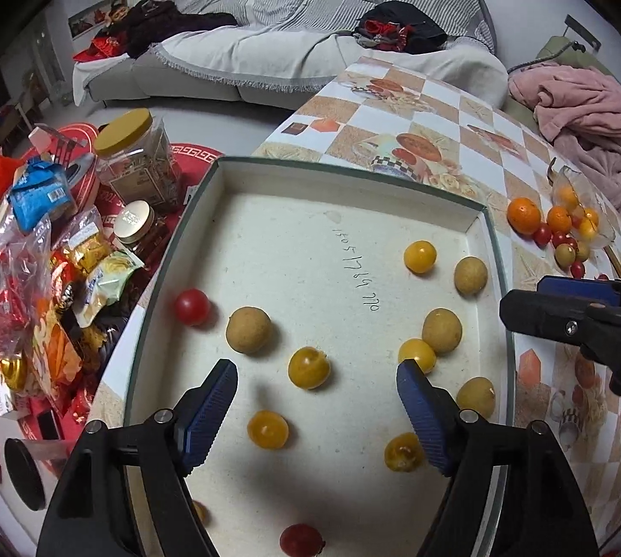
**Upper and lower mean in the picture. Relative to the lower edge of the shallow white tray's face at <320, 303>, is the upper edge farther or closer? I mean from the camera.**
farther

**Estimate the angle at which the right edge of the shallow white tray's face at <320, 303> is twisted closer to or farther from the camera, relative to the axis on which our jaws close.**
3° farther

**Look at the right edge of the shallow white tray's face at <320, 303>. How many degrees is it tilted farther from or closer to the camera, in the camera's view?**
5° farther

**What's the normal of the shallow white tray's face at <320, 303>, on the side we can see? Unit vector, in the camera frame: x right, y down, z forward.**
[0.05, -0.43, -0.90]

